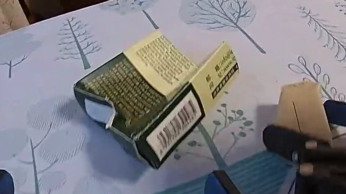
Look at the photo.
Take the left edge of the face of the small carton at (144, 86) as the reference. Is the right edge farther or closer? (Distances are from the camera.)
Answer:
Closer.
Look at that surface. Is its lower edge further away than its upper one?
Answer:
No.
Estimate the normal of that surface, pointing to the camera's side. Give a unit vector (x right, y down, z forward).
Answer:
[-0.07, -0.69, -0.72]
